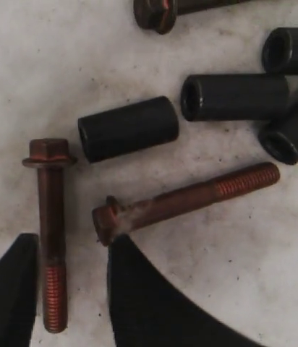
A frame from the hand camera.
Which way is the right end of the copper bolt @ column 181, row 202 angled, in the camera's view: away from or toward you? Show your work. Ends: right column 278, row 170; left column 95, row 229
Axis, left to right (right, down, forward): [0.89, -0.29, 0.35]
Result: away
